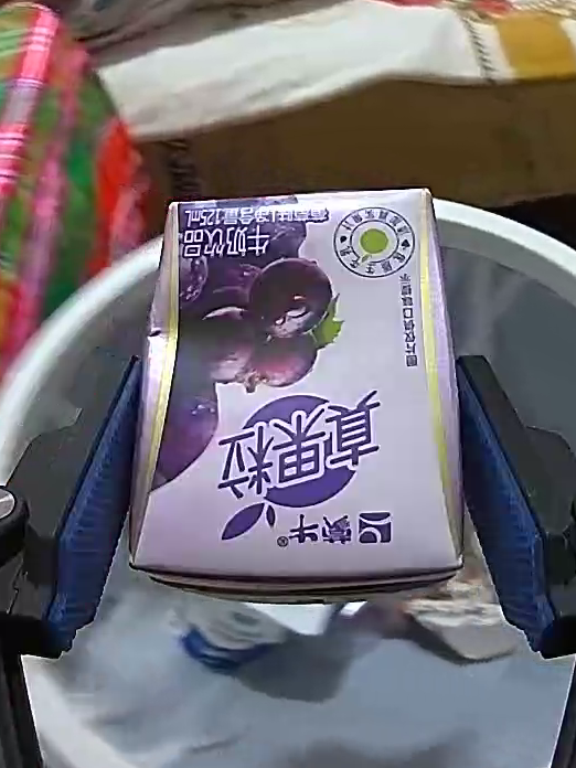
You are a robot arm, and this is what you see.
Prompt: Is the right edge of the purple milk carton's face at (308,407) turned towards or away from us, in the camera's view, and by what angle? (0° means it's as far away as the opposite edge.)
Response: 7° towards

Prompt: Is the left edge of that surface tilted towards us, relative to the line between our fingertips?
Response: no

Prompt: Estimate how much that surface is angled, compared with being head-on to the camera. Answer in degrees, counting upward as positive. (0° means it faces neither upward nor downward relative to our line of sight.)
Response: 21

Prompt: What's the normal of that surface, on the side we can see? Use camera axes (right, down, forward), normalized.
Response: x=-0.14, y=-0.39, z=-0.91

